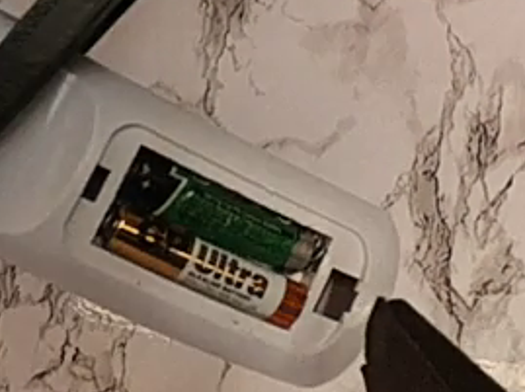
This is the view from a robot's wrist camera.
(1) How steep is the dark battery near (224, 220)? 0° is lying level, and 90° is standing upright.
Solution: 37°
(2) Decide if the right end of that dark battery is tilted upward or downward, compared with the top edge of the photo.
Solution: downward
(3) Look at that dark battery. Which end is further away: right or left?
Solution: the right end
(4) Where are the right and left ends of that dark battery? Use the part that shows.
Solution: (320, 261) and (128, 176)
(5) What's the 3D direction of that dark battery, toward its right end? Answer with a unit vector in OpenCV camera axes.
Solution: (0.85, 0.40, 0.34)
